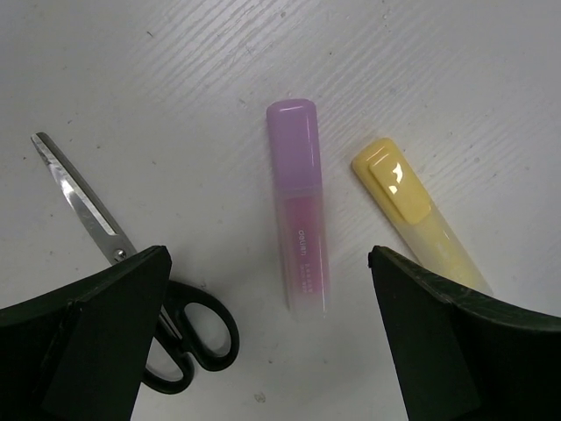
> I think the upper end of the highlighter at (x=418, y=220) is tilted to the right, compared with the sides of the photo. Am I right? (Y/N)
N
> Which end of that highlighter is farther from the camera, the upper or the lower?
lower
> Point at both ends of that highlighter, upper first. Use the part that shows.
(x=365, y=148) and (x=478, y=300)
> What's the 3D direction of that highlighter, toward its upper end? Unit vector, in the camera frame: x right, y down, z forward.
(-0.65, -0.71, -0.29)
